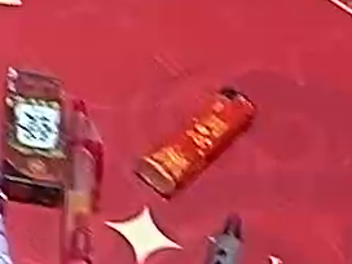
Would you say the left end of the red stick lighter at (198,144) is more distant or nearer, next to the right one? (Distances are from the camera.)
Nearer
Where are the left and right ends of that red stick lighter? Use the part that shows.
(147,190) and (249,97)
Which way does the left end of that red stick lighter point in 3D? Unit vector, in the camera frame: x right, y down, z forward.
(-0.51, 0.41, -0.75)
